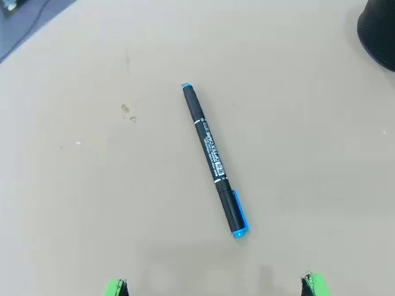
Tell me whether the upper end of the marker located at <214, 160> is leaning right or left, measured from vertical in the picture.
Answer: Left.
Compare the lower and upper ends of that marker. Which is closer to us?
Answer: The lower end.
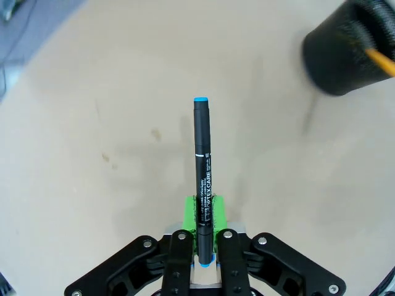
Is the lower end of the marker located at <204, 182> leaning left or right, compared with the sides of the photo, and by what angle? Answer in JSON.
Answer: {"direction": "none", "degrees": 0}
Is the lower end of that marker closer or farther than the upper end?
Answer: Farther.
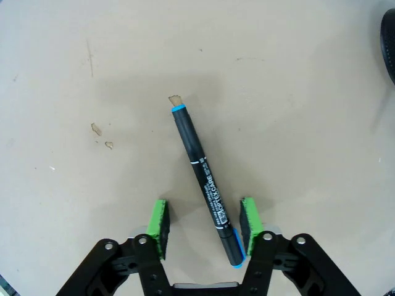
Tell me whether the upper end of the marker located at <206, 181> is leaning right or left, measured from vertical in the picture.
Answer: Left.
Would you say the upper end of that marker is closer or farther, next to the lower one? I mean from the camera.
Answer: Closer.
